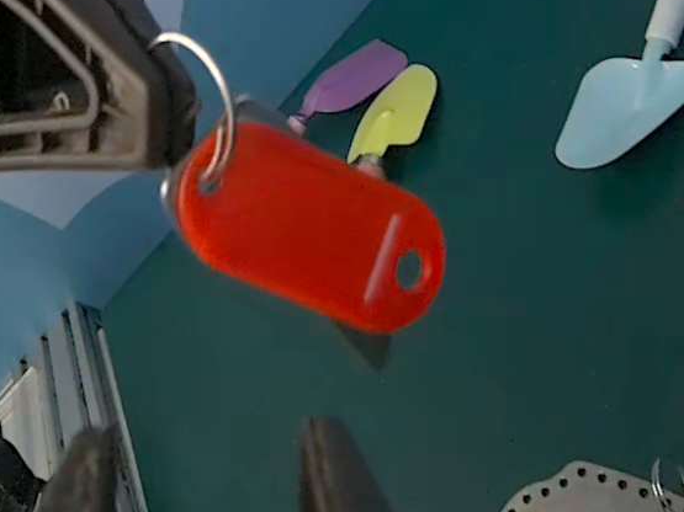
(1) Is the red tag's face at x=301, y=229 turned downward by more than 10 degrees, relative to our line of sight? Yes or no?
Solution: Yes.
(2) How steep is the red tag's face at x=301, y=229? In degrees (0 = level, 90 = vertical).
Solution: 84 degrees.
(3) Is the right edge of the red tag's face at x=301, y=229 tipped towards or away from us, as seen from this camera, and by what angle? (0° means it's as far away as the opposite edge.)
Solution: Away by 20 degrees.
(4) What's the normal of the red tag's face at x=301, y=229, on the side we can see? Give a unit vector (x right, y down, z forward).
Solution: x=0.37, y=0.34, z=-0.87
